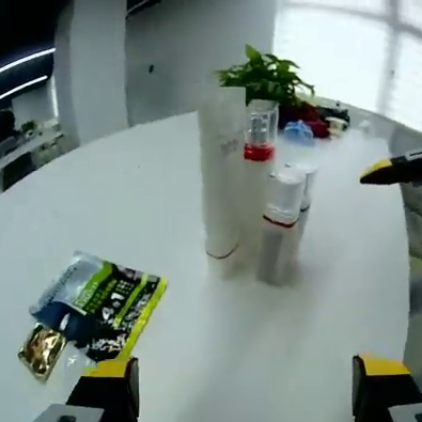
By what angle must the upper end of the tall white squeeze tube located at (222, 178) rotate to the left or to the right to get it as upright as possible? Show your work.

Ends: upper (224, 87); lower (221, 271)
Axis, lower to upper (right, down, forward): x=-0.02, y=-0.86, z=-0.51
Up: x=-0.03, y=-0.84, z=-0.54
Result: 0 degrees.

